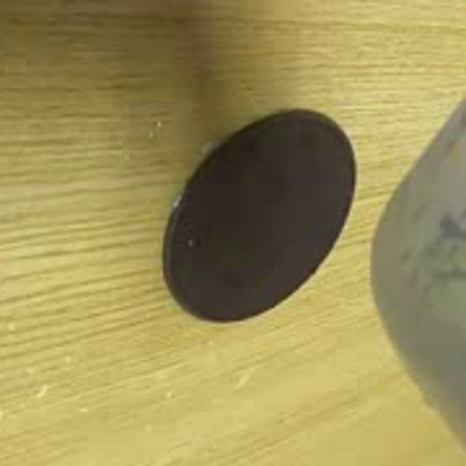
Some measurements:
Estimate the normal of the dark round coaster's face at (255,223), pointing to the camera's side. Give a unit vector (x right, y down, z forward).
x=0.61, y=0.42, z=-0.67
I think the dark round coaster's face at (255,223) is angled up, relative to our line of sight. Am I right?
No.
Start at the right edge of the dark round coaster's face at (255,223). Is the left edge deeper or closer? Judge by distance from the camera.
Closer.
